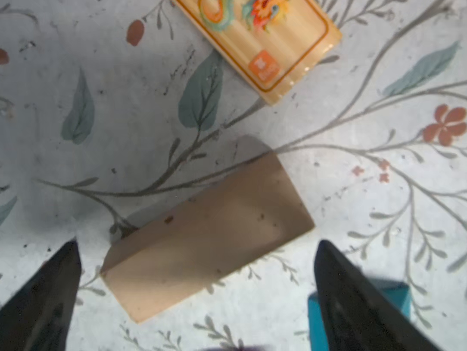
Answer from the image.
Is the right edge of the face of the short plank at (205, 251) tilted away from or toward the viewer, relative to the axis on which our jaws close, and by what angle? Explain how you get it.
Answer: Normal (right, down, forward): x=0.09, y=0.47, z=-0.88
Line between the fingertips: x=0.99, y=-0.02, z=0.13
Result: 2 deg toward the viewer
